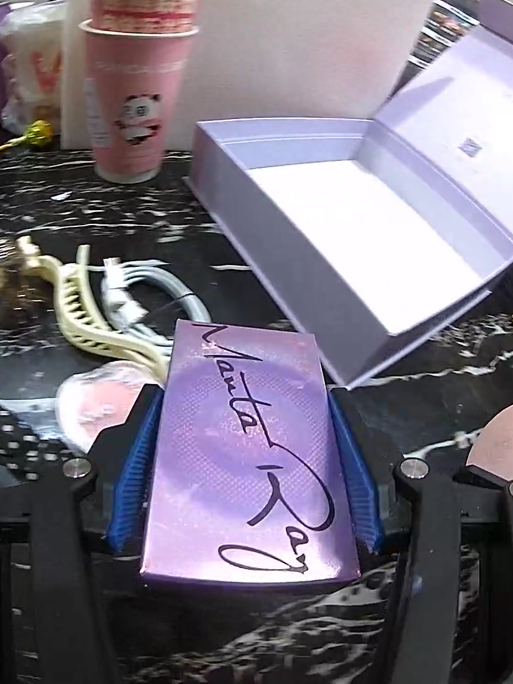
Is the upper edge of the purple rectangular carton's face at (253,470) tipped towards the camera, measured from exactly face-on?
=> no
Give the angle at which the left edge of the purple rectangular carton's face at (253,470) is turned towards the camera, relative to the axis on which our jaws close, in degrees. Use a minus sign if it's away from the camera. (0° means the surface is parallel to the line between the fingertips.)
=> 9
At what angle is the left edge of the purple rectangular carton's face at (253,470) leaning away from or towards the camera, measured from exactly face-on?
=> towards by 13°
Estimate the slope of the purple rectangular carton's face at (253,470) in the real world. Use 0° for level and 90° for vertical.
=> 14°
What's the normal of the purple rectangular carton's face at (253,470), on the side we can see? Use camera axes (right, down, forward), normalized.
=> [0.20, -0.72, -0.66]
